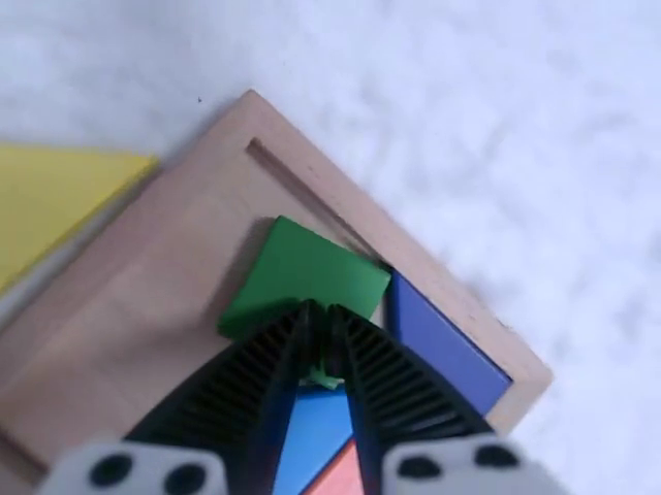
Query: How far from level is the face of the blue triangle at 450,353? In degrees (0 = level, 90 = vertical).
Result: 1 degree.
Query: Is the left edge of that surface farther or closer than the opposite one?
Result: Closer.
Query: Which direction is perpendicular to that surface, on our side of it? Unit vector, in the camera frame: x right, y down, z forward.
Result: x=0.15, y=0.00, z=-0.99
